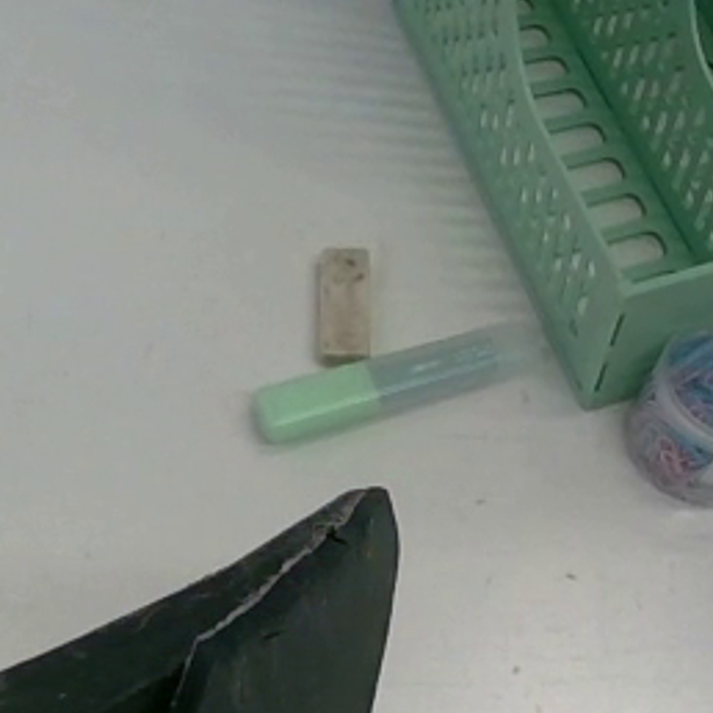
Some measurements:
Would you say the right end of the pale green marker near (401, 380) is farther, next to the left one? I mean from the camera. Yes
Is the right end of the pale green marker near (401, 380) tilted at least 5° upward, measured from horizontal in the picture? Yes
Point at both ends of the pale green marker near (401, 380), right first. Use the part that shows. (541, 339) and (255, 423)
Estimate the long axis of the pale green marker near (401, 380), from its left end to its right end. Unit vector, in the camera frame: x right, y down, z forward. x=0.93, y=-0.27, z=0.25
